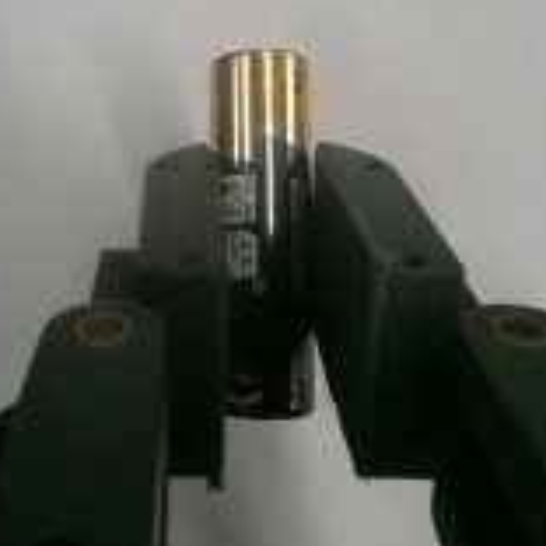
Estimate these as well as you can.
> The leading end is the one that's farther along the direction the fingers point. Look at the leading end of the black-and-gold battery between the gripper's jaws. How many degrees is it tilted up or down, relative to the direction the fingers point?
up by 70°
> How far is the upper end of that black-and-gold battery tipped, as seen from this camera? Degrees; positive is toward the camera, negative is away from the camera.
2
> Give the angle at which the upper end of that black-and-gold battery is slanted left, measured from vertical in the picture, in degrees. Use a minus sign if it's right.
0
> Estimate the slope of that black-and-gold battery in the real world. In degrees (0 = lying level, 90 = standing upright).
14°
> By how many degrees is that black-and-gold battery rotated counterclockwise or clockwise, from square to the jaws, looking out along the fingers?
0°
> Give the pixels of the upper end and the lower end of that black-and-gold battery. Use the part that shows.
(270,50) and (269,418)
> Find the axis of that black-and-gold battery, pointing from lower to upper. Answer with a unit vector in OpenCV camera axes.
x=0.01, y=-1.00, z=-0.09
